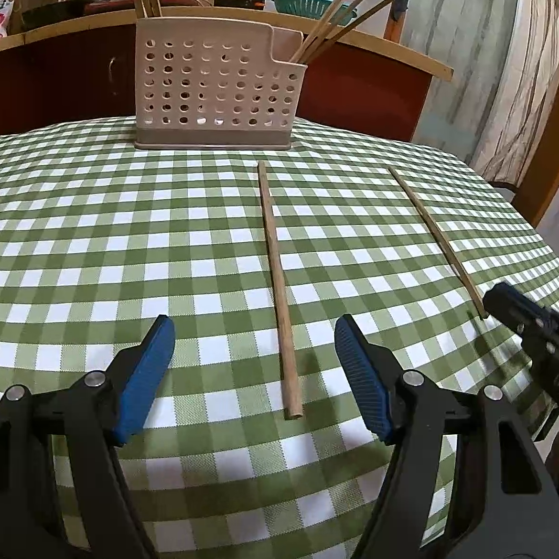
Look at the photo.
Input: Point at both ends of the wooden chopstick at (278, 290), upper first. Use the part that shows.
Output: (260, 161) and (294, 418)
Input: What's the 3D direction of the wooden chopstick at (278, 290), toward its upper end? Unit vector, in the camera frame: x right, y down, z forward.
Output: x=-0.11, y=-0.74, z=0.67
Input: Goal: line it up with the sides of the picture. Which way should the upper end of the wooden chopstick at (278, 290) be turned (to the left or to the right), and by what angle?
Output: turn it 8° to the right
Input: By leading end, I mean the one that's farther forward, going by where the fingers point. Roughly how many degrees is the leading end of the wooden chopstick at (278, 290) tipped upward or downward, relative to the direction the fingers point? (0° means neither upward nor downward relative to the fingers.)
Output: 26° upward
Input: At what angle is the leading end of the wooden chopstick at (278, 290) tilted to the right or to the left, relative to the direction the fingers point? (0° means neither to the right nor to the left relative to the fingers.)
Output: 3° to the left
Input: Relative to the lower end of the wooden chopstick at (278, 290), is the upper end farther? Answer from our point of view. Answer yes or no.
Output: yes
